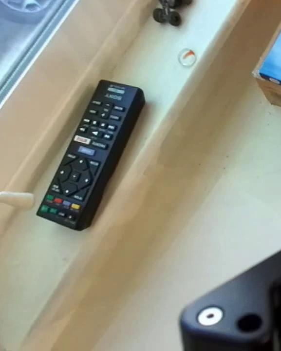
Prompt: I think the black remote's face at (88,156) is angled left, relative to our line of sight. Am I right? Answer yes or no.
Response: yes

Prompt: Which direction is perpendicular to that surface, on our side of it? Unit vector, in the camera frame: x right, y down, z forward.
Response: (-0.59, -0.26, -0.77)

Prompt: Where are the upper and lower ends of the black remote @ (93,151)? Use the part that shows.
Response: (126,82) and (59,225)

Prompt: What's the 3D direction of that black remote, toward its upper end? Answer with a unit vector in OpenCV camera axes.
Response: (0.37, -0.93, 0.04)

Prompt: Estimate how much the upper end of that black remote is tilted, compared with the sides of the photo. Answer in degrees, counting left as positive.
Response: -25

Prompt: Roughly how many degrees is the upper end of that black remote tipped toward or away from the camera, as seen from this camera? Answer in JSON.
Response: {"direction": "away", "degrees": 3}

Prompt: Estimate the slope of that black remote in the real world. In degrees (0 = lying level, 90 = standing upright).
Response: 1°

